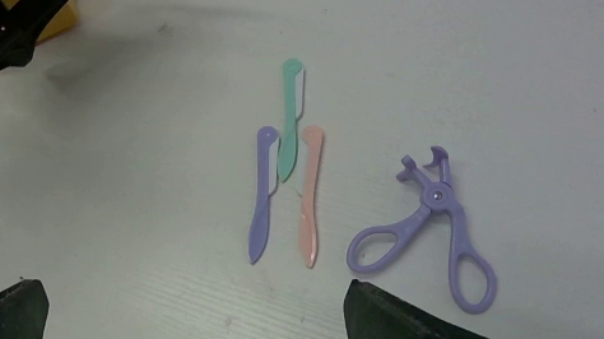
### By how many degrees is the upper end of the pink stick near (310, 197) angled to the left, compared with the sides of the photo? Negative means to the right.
-4

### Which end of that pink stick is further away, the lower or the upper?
The upper end

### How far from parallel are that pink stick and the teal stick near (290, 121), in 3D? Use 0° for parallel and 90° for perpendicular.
2°

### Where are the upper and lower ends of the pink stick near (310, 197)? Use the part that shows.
(315, 126) and (304, 266)

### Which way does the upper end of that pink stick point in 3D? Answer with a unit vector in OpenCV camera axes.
[0.06, -0.89, 0.45]

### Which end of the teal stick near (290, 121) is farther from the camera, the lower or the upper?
The upper end

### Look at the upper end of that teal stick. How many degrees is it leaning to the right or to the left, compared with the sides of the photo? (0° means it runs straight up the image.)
To the right by 5°

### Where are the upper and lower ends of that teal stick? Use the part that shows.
(296, 59) and (285, 181)

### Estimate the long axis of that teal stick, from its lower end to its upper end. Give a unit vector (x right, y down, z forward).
[0.06, -0.87, 0.48]

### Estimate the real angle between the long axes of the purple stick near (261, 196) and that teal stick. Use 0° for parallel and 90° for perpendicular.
3°

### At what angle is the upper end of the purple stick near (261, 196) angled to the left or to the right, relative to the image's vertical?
To the right by 3°

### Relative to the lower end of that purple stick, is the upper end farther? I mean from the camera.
Yep

